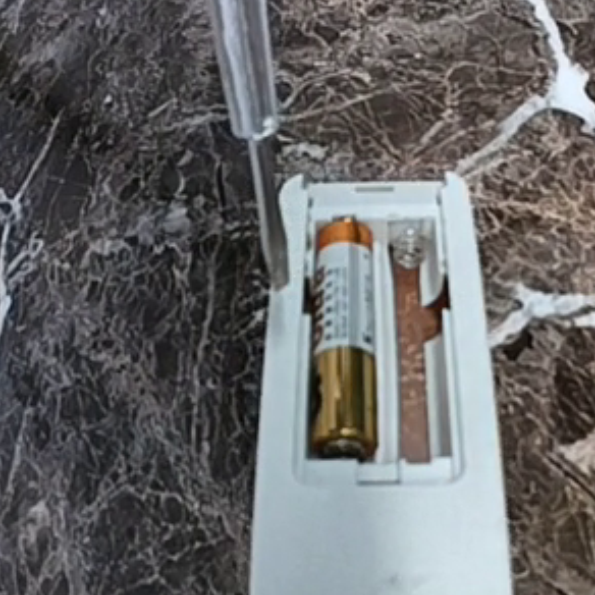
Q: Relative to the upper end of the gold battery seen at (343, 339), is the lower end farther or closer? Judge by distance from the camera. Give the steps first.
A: Ends: lower (344, 459); upper (342, 219)
Axis, upper to lower (right, down, forward): (-0.03, 0.81, -0.59)
Result: Closer
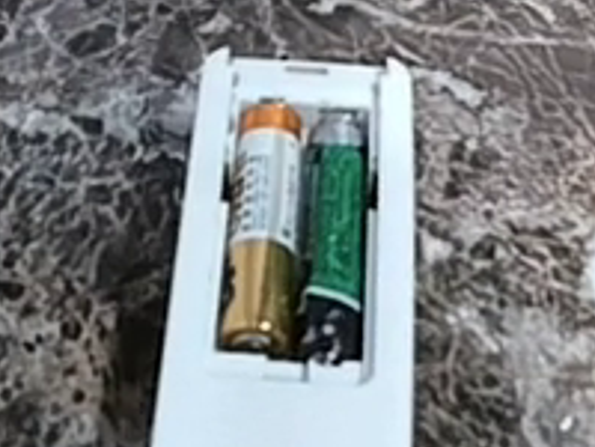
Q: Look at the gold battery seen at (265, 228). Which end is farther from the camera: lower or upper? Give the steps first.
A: Ends: upper (271, 102); lower (259, 355)
Axis, lower to upper (right, down, forward): (0.03, -0.83, 0.56)
Result: Upper
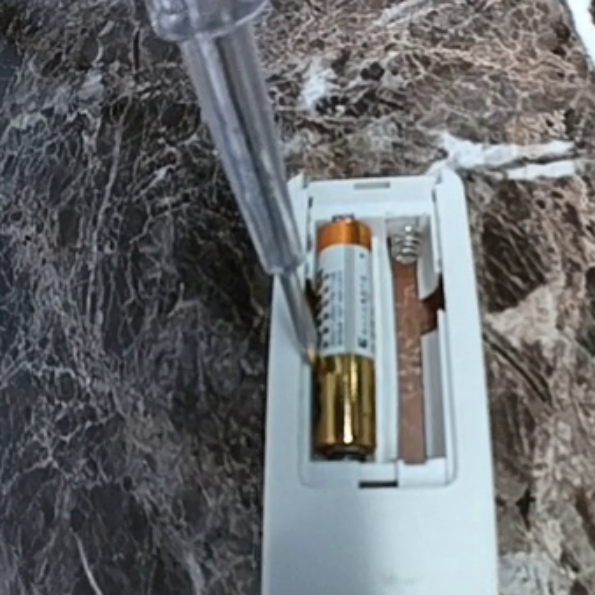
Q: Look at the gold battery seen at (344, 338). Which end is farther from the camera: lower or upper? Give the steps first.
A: Ends: upper (342, 218); lower (346, 459)
Axis, lower to upper (right, down, forward): (0.02, -0.89, 0.46)
Result: Upper
